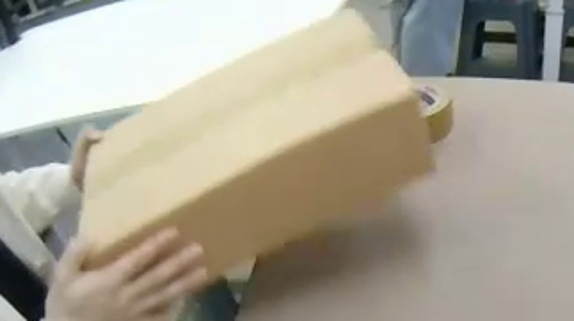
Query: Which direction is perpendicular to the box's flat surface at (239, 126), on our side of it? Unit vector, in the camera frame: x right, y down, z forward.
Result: x=-0.38, y=-0.74, z=-0.55
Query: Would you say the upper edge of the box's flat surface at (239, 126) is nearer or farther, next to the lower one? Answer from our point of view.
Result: farther
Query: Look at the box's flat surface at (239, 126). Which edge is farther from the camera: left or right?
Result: left
